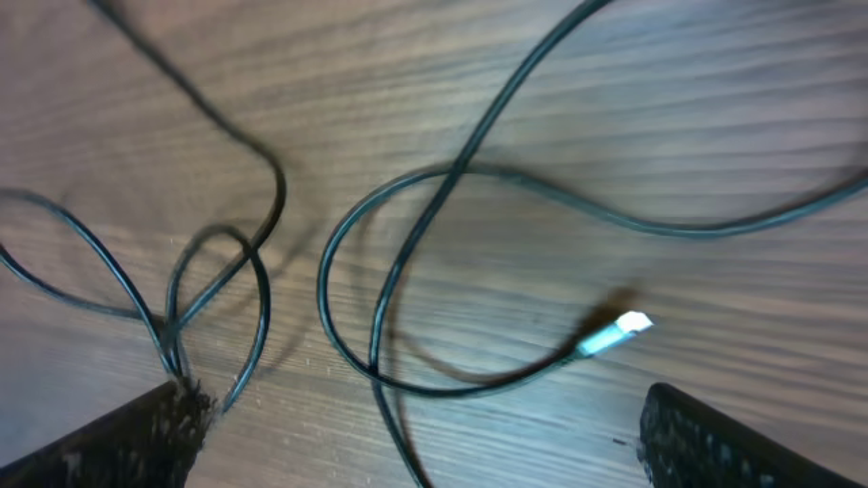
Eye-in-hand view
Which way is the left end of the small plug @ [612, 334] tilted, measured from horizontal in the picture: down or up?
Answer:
Down.
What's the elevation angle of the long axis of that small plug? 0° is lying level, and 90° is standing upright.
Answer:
11 degrees.
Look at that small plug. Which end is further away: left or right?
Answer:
Left.
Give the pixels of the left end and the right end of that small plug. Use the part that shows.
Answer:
[578, 353] and [647, 315]
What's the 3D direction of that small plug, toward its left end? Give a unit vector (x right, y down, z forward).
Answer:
[-0.63, 0.56, 0.53]
